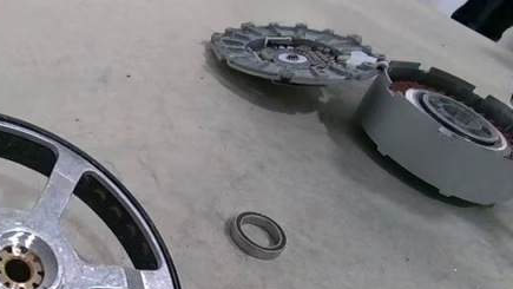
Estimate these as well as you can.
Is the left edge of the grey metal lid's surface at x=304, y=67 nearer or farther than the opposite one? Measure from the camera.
nearer
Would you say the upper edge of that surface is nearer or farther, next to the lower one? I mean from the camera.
farther
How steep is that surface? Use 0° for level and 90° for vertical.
14°
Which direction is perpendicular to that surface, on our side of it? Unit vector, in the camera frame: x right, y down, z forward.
(0.21, -0.83, -0.52)
